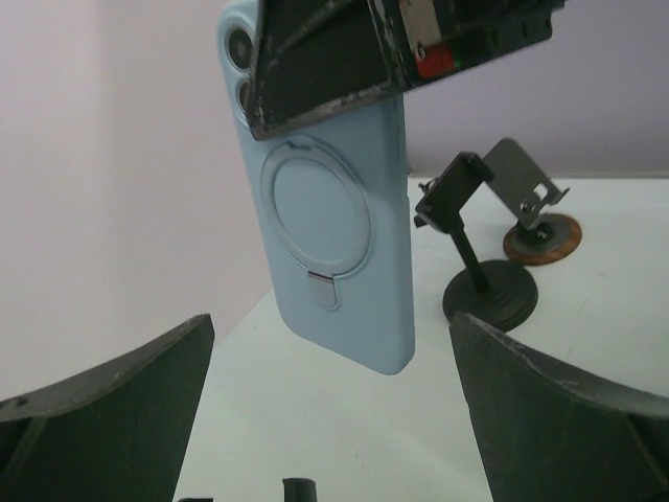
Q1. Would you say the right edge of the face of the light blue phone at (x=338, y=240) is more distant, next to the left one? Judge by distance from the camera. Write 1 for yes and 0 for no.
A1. 0

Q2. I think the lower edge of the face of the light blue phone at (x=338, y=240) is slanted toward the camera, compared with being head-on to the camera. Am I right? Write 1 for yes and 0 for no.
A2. 0

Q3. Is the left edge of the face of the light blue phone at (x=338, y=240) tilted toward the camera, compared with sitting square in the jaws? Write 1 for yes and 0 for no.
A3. 0

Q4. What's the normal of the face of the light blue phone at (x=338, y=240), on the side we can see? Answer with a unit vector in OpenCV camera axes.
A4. x=-0.63, y=0.43, z=-0.65

